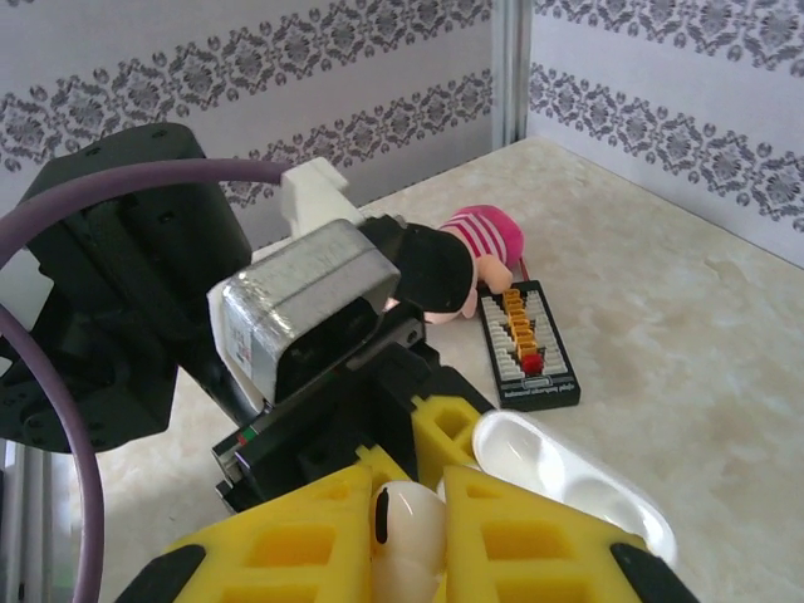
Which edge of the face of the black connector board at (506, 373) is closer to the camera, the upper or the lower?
lower
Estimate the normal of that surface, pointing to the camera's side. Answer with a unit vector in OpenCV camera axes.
[-0.12, -0.73, -0.68]
